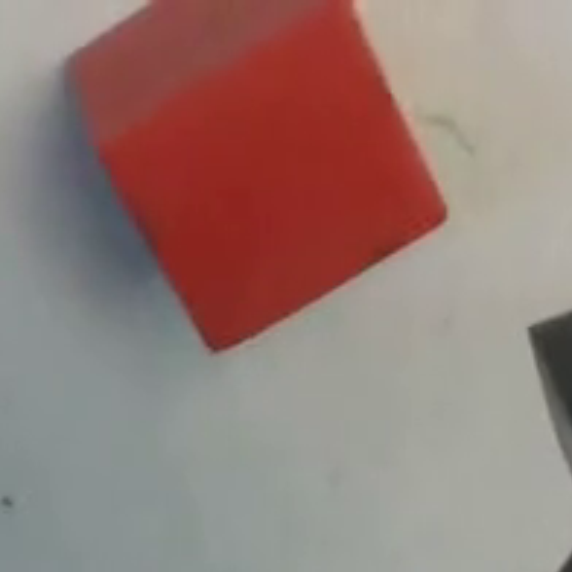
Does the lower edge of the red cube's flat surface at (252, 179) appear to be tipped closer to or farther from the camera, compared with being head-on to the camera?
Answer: farther
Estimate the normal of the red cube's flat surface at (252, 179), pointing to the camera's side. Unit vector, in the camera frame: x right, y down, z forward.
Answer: [0.18, 0.42, -0.89]
